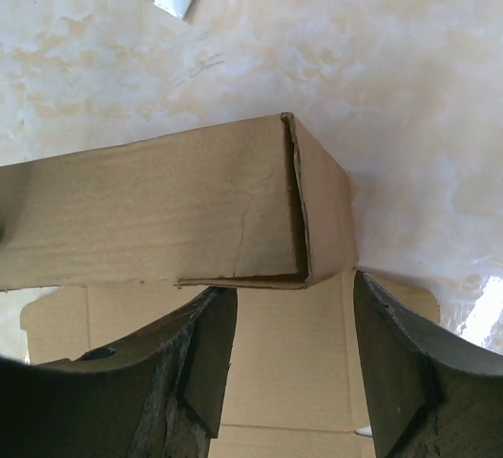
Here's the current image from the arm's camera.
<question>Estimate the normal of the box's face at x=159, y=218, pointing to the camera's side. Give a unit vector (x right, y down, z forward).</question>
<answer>(-0.42, -0.06, -0.90)</answer>
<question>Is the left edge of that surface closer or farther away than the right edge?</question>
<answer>Farther away.</answer>
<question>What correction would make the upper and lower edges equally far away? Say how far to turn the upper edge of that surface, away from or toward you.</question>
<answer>Turn it 6° toward me.</answer>
